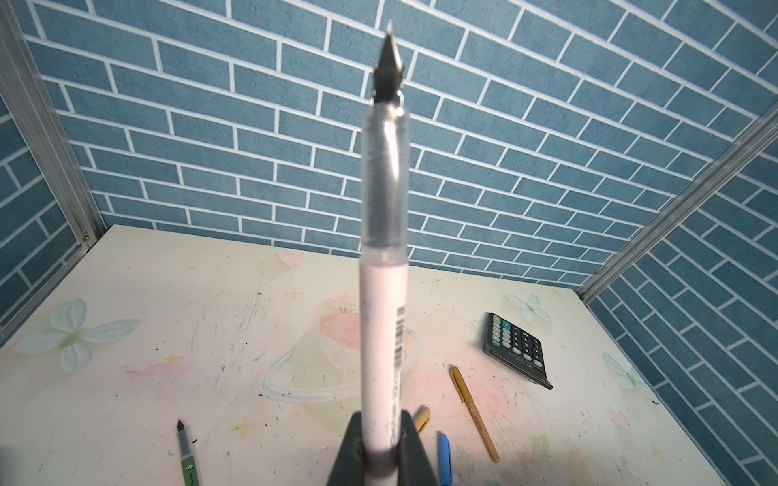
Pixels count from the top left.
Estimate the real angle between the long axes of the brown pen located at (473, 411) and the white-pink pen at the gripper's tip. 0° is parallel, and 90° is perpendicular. 59 degrees
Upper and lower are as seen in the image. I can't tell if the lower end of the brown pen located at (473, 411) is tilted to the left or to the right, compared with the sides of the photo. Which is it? to the right
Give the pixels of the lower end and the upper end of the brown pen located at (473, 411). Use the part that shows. (497, 462) and (452, 367)
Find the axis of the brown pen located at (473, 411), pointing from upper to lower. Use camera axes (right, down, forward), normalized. x=0.34, y=0.67, z=-0.66
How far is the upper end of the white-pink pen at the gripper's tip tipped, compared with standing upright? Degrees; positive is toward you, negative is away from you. -22
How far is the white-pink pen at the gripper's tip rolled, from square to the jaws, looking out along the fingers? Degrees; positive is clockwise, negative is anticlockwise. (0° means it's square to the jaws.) 1
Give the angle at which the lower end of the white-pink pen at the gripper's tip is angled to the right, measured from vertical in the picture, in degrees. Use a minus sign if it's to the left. -1
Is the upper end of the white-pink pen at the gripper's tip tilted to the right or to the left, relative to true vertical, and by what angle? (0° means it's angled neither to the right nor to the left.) 22 degrees to the left
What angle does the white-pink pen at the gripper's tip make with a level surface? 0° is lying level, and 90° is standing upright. 60 degrees
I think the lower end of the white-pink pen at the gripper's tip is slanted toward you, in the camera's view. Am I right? no
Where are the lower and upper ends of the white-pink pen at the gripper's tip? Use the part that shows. (377, 485) and (387, 23)
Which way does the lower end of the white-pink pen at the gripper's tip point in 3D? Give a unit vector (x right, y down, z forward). x=-0.03, y=0.98, z=0.20
